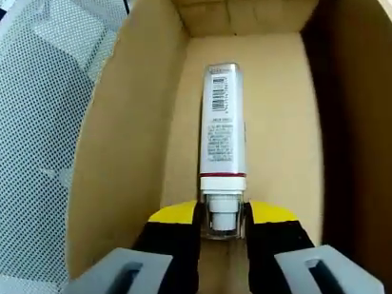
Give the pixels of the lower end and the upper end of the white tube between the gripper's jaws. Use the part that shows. (x=224, y=239) and (x=221, y=63)
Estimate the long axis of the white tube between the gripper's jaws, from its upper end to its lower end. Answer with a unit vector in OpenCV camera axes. x=-0.03, y=0.97, z=-0.24
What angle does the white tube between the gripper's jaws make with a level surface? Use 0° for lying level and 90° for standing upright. 1 degree
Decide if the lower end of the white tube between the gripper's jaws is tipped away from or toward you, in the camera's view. toward
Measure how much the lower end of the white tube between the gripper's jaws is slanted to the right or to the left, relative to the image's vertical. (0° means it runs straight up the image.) 1 degree right
